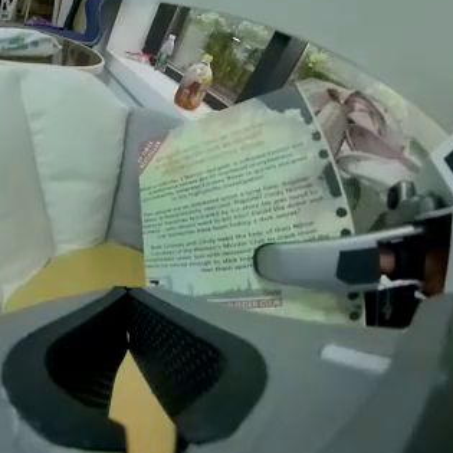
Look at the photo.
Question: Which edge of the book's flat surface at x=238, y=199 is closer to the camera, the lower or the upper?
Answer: the lower edge

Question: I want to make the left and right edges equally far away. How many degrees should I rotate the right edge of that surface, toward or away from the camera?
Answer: turn it away from the camera by 14 degrees

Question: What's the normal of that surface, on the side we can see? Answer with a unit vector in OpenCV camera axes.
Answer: x=-0.28, y=-0.09, z=-0.96

